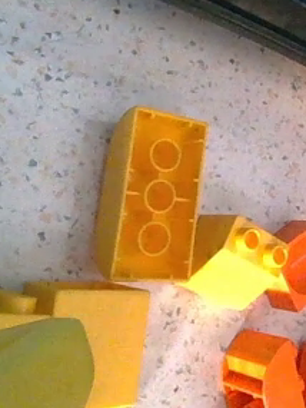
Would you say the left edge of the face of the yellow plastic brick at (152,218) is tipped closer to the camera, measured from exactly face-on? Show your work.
Normal (right, down, forward): x=0.41, y=-0.04, z=-0.91
Result: Yes.
